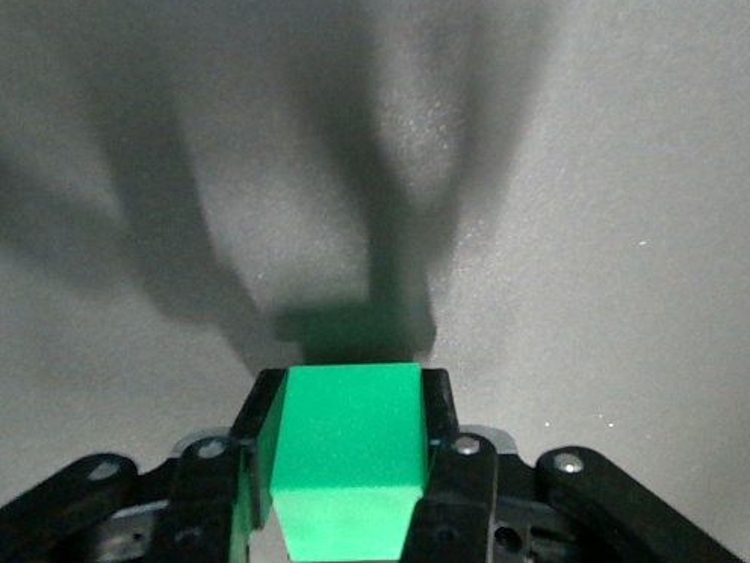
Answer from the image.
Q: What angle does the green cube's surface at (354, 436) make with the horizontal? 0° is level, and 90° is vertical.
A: 89°
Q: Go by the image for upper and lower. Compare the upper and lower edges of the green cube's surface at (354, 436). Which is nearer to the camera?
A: lower
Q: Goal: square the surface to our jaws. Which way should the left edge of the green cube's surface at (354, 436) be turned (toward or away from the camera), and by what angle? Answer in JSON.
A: {"turn": "away", "degrees": 1}
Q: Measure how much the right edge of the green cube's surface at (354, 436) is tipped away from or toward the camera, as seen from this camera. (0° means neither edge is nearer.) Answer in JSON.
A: {"direction": "toward", "degrees": 3}
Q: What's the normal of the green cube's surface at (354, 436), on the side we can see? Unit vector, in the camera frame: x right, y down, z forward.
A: x=-0.01, y=-0.74, z=-0.67
